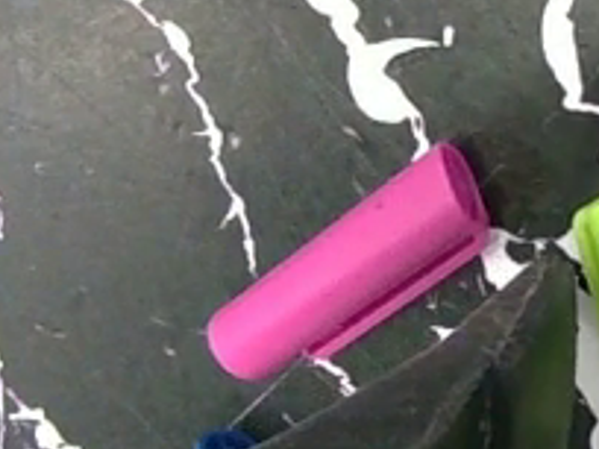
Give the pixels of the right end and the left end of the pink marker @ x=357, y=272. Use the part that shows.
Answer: x=484, y=188 and x=220, y=362
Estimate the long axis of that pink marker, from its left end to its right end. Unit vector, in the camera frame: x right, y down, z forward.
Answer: [0.70, -0.50, -0.51]
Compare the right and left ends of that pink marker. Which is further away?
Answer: The left end.
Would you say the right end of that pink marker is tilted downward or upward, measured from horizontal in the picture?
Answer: Upward.
